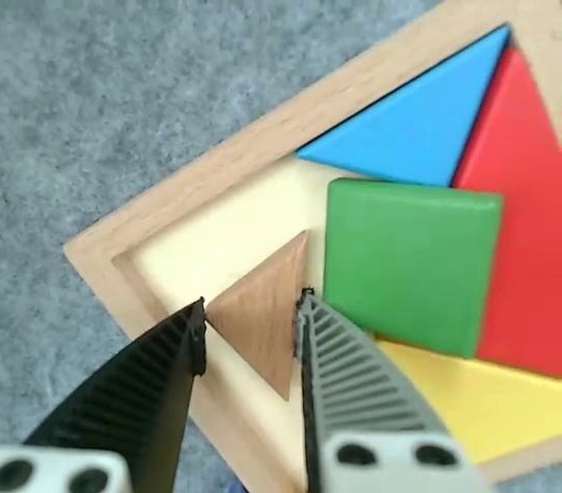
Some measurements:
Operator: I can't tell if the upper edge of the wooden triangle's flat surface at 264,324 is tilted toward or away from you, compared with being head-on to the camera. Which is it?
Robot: Toward
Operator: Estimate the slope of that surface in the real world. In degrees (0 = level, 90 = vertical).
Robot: 4°
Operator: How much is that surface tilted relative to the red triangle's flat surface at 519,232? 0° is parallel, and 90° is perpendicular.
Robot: 3°
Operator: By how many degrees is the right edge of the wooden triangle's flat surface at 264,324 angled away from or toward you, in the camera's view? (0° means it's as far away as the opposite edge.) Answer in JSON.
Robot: {"direction": "away", "degrees": 3}
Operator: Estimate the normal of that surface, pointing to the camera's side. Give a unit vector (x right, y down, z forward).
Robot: x=0.08, y=0.37, z=-0.93
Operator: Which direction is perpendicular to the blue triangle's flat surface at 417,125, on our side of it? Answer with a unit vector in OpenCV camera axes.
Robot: x=0.00, y=0.32, z=-0.95
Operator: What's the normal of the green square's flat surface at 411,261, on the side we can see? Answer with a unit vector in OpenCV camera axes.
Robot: x=-0.27, y=0.34, z=-0.90
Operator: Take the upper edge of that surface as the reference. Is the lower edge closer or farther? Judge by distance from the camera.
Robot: Farther
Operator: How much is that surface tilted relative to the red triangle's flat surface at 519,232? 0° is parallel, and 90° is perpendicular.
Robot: 17°
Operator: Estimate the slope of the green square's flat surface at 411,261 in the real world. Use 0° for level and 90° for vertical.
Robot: 16°
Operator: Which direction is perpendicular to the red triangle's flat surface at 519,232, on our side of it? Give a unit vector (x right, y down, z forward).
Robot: x=0.03, y=0.34, z=-0.94
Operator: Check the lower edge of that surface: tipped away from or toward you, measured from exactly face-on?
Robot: Away
